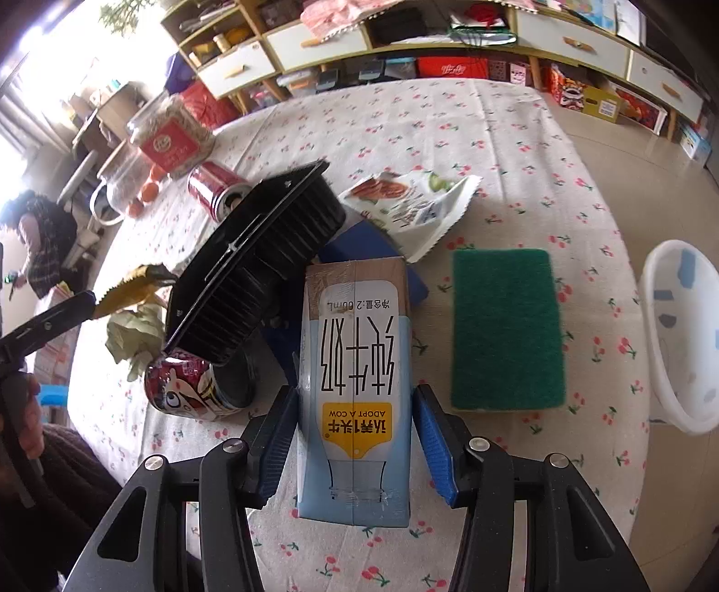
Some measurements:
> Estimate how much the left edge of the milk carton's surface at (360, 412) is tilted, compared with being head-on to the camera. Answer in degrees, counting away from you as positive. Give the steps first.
Normal (right, down, forward): (-0.18, -0.34, -0.92)
Result: 10
